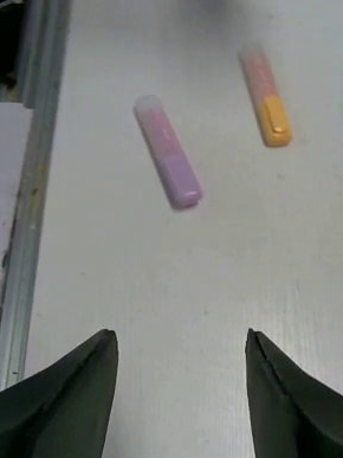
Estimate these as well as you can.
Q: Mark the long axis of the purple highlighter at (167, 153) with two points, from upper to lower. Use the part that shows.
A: (142, 96) and (190, 207)
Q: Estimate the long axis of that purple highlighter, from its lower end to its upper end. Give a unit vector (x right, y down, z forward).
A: x=-0.33, y=-0.81, z=0.49
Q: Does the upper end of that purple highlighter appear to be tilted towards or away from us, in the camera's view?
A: Away from us.
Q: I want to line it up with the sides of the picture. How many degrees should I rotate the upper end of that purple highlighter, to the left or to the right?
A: Turn it 23° to the right.
